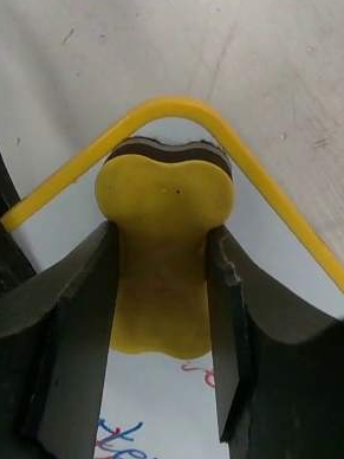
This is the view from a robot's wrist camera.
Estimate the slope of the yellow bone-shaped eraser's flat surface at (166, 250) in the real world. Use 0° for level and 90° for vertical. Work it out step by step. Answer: Normal (right, down, forward): (-0.09, 0.43, -0.90)
Up: (-0.33, 0.18, -0.93)
Result: 20°
